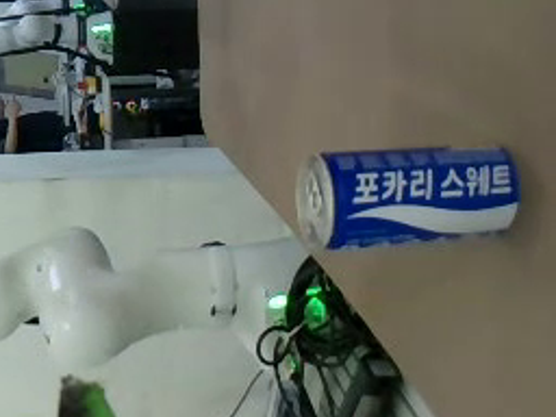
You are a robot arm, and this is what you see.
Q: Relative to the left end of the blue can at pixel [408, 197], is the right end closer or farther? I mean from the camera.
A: Farther.
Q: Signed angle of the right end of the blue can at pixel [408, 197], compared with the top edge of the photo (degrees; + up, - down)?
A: 5
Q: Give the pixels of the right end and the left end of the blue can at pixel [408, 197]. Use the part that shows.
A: [517, 187] and [298, 207]
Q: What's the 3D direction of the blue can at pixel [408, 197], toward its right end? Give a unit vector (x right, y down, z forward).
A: x=0.95, y=-0.07, z=0.31
